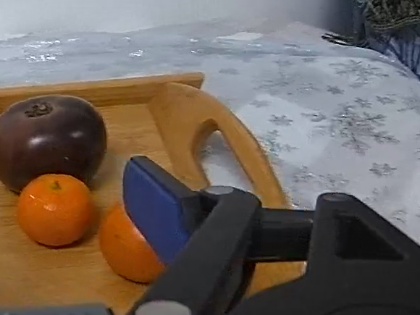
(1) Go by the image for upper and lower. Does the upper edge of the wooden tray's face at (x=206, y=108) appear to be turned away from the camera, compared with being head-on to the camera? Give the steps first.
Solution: Normal (right, down, forward): (-0.66, -0.51, -0.56)
Result: yes
